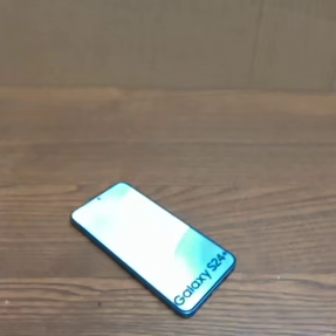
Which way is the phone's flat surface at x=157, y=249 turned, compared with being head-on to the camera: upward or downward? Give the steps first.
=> Normal (right, down, forward): x=0.00, y=-0.75, z=-0.66
Result: Up.
